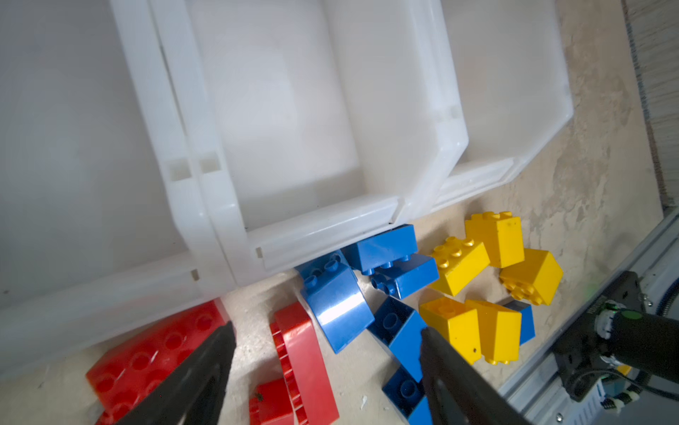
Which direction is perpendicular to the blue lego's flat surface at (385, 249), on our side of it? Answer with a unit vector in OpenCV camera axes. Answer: x=0.39, y=0.00, z=-0.92
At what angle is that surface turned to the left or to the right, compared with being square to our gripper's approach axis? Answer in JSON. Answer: {"direction": "right", "degrees": 22}
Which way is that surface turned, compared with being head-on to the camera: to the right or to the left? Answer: right
